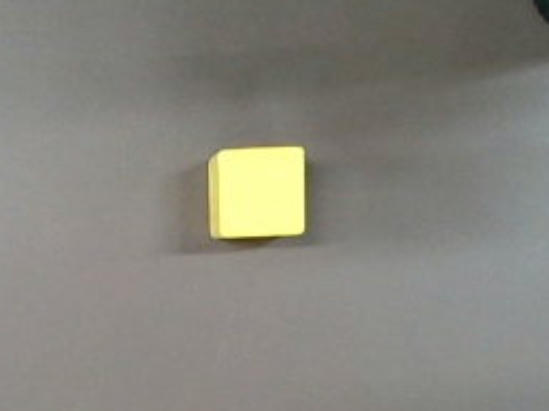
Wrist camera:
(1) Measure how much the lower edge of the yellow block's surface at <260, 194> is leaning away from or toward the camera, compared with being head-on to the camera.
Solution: Toward by 6 deg
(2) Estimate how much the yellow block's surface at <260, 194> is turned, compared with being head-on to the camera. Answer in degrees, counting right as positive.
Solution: 11
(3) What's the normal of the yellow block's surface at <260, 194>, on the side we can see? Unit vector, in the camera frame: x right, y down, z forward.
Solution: (0.20, -0.09, -0.98)
